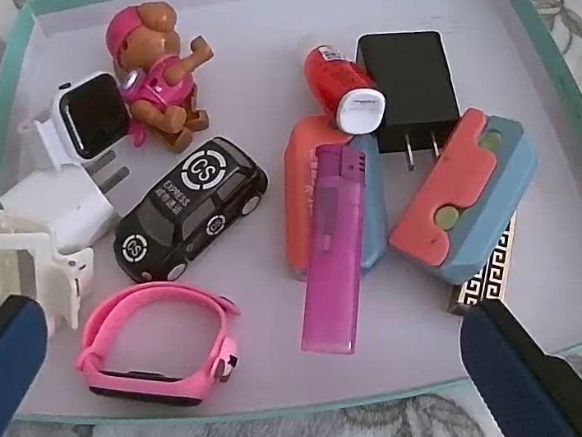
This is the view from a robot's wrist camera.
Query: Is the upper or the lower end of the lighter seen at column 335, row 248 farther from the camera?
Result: Upper.
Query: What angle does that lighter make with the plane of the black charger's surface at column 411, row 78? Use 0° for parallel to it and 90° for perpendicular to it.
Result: 2°.
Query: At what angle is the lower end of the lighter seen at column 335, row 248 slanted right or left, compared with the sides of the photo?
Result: Left by 3°.
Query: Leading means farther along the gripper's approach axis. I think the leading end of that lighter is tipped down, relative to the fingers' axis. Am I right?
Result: Nope.
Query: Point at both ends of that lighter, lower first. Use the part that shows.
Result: column 329, row 354 and column 339, row 143
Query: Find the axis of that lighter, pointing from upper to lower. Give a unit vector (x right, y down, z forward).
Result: x=-0.07, y=0.94, z=-0.35
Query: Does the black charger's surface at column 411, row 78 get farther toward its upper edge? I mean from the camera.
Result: Yep.
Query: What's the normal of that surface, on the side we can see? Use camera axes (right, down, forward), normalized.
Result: x=0.02, y=-0.31, z=-0.95
